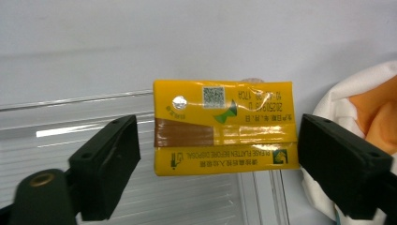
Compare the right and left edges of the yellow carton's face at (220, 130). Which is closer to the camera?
Left.
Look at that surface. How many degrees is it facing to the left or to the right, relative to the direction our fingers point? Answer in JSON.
{"direction": "right", "degrees": 6}
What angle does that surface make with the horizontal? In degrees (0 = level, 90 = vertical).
5°.
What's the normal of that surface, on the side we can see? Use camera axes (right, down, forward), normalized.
[0.10, -0.06, -0.99]
